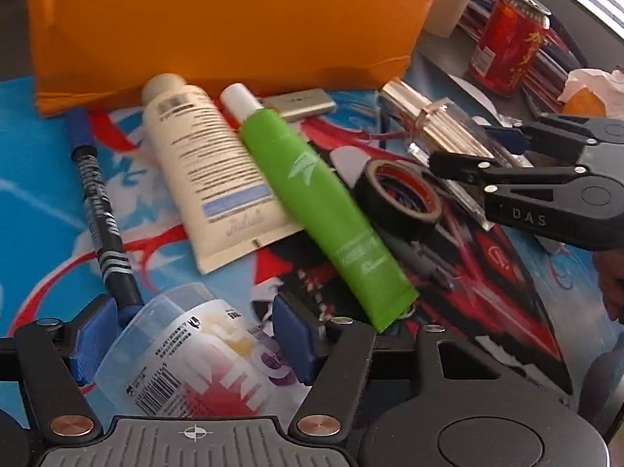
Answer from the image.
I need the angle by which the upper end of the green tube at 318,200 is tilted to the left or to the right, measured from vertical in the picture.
left by 38°

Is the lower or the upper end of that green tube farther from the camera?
upper

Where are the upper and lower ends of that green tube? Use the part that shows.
225,88 and 404,316

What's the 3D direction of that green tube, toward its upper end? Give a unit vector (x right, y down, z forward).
[-0.60, -0.79, 0.12]

